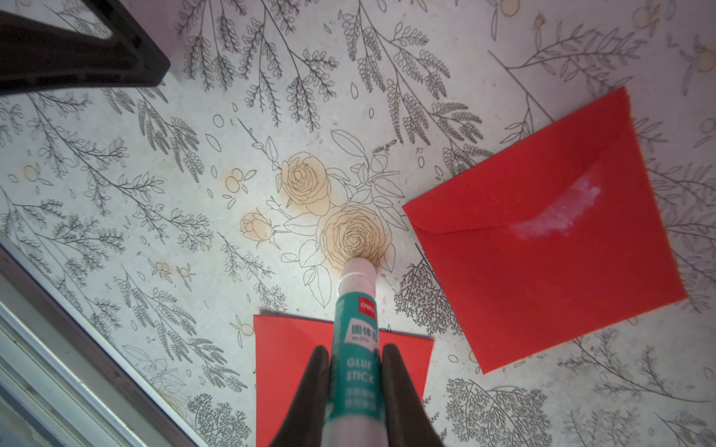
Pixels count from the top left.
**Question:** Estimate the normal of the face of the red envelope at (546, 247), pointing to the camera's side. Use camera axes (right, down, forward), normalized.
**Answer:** (-0.08, 0.26, -0.96)

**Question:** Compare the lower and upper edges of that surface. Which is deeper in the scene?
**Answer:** The lower edge.

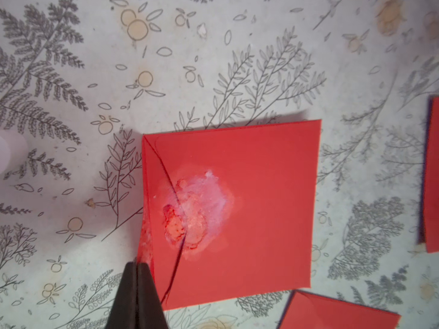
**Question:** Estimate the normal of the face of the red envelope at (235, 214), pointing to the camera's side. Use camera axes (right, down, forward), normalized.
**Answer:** (0.47, 0.19, -0.86)

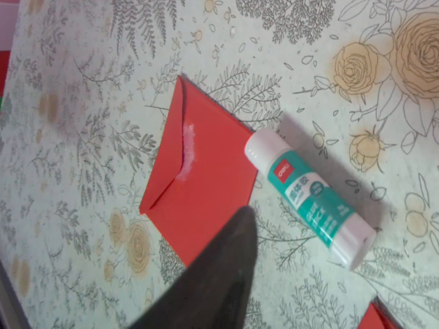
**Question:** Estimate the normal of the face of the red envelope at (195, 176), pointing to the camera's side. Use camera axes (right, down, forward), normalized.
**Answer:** (-0.79, 0.15, -0.60)

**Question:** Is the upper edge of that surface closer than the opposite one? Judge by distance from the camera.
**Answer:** Yes.

